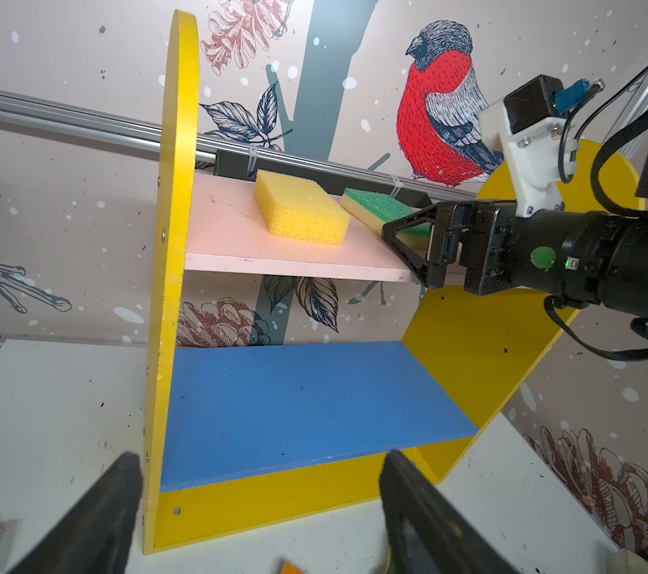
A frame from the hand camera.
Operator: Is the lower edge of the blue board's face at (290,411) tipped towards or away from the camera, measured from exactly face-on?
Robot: Towards.
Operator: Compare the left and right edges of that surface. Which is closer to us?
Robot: Left.
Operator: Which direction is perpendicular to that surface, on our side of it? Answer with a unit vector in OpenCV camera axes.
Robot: [0.30, -0.84, -0.45]
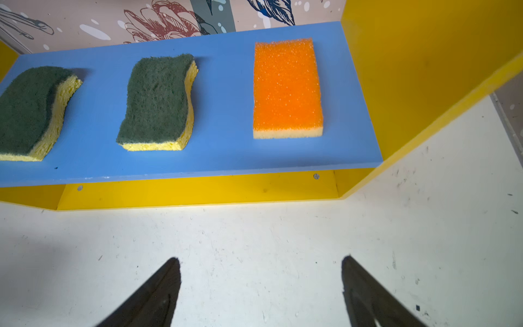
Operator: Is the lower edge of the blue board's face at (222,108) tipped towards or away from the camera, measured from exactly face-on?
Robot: Towards.
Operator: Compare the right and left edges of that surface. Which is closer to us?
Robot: Right.
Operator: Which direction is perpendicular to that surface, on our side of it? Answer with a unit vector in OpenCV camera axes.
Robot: [-0.08, -0.38, -0.92]
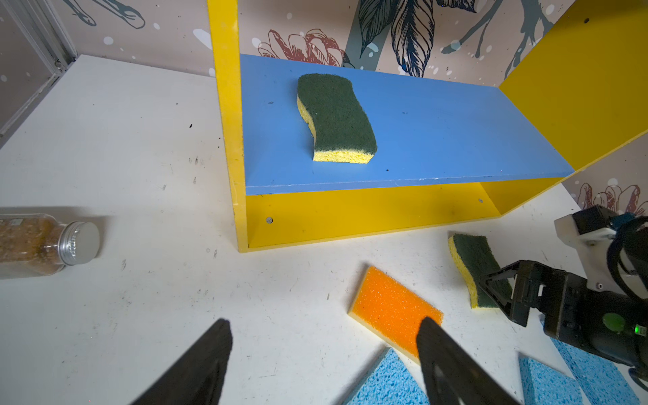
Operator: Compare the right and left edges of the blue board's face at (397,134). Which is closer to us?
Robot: Left.
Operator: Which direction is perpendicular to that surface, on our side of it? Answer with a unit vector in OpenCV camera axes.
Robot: [0.24, -0.52, -0.82]
